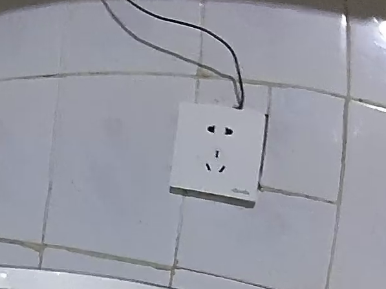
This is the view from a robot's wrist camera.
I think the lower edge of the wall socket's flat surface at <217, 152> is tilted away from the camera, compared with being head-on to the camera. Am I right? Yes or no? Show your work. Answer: Normal (right, down, forward): x=-0.22, y=-0.24, z=-0.94
Result: No
